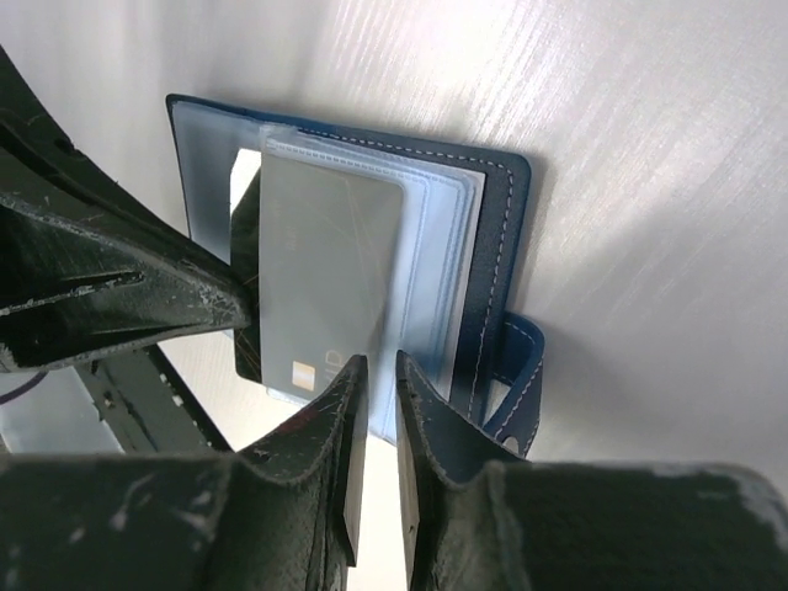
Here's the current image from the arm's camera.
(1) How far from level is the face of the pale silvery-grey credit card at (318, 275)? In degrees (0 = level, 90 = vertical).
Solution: 13 degrees
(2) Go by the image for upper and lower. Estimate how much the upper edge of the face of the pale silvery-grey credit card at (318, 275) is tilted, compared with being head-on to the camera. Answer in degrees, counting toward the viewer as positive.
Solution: 19
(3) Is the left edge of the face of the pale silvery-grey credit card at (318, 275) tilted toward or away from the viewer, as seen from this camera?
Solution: away from the viewer
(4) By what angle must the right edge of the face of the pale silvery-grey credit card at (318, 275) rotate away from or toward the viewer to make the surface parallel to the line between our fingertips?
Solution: turn it 27 degrees away from the viewer
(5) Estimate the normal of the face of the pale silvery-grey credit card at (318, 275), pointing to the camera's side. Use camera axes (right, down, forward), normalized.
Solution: [-0.45, 0.30, -0.84]
